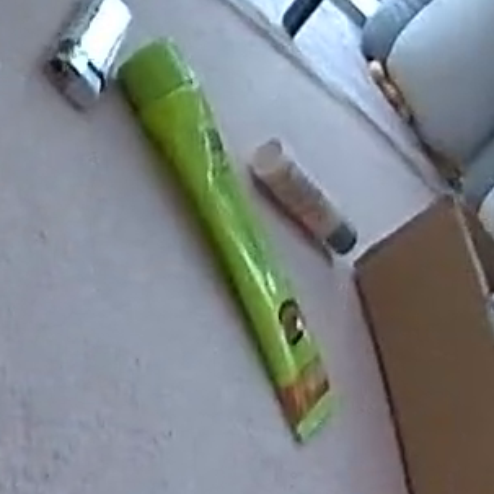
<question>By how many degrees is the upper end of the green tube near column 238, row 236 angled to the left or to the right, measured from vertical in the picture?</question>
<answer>To the left by 26 degrees</answer>
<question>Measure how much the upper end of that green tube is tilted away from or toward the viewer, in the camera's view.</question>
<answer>0 degrees</answer>
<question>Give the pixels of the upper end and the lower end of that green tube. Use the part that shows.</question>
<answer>column 138, row 50 and column 321, row 430</answer>
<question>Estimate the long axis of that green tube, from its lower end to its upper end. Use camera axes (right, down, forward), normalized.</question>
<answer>[-0.47, -0.88, -0.01]</answer>
